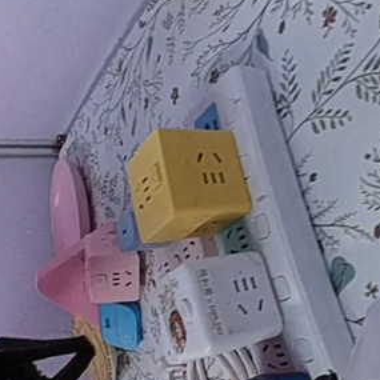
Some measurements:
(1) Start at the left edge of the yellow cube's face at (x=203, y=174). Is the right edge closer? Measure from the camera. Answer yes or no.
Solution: no
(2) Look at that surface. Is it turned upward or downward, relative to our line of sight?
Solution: upward
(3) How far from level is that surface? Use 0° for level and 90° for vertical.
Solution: 89°
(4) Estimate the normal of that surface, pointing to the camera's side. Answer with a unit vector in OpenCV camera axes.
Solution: (0.43, -0.37, -0.82)
